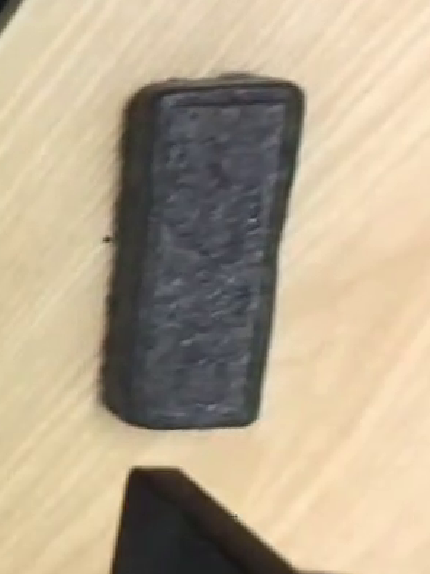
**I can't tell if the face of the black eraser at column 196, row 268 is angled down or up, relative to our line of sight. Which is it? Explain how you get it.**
Normal (right, down, forward): [0.41, 0.23, -0.89]
Result: down

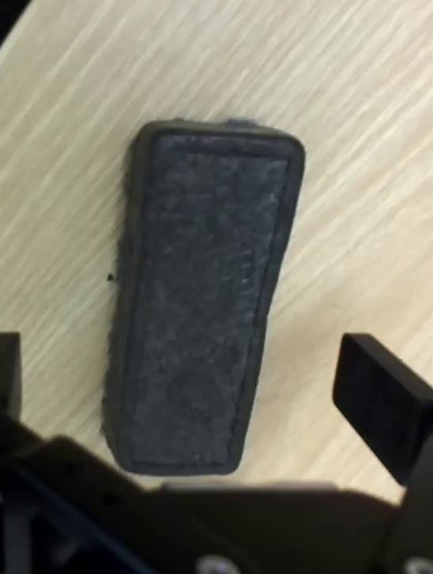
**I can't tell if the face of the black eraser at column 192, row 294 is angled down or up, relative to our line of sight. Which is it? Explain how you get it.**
Normal (right, down, forward): [0.31, 0.34, -0.89]
Result: down

